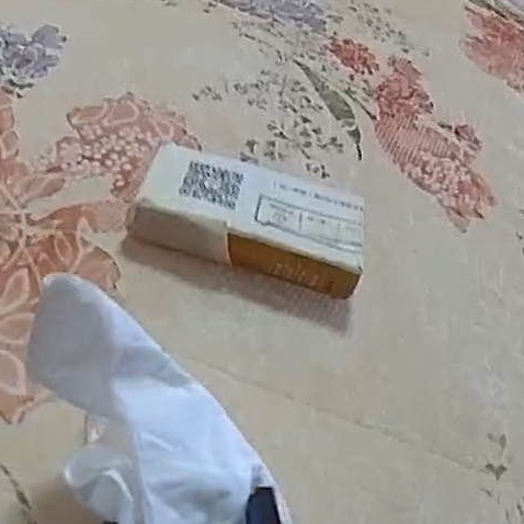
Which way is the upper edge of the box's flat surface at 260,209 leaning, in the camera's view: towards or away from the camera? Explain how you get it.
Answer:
Normal (right, down, forward): x=0.26, y=-0.66, z=-0.71
Result: Away from the camera
